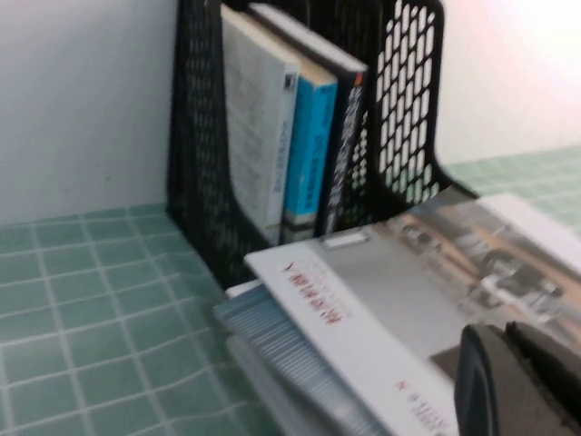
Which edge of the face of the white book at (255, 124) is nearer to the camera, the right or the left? Right
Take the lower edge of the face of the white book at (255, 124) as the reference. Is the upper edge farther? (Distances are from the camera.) No
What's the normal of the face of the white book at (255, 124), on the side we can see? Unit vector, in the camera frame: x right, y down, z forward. x=-0.88, y=0.14, z=-0.45
